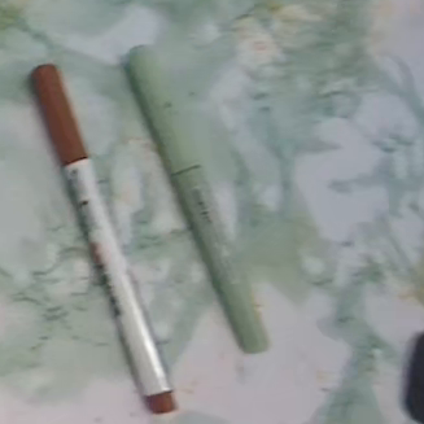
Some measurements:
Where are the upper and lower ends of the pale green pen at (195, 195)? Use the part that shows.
(137, 46) and (256, 353)
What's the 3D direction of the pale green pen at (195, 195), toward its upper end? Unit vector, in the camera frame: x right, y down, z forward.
[-0.34, -0.94, 0.02]
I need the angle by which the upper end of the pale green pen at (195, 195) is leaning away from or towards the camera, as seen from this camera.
away from the camera by 2°
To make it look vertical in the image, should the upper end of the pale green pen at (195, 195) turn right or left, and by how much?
turn it right by 21°
